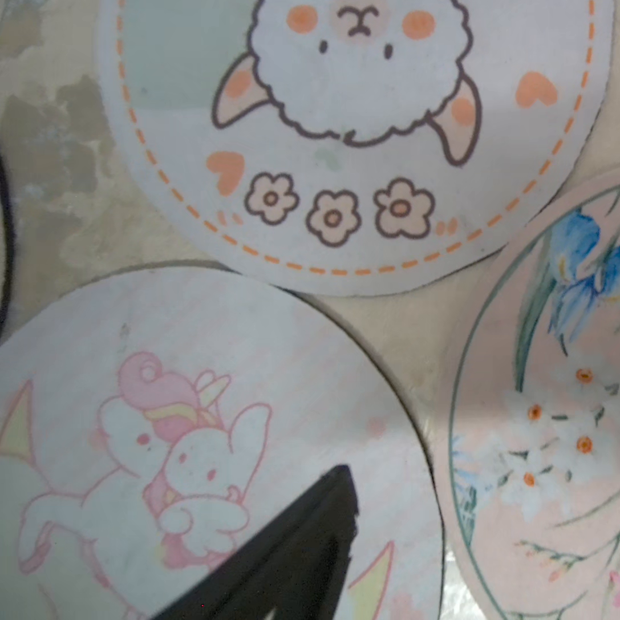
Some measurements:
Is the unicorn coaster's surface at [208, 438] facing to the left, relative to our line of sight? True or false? true
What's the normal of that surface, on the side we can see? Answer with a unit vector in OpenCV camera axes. [-0.53, 0.03, -0.85]
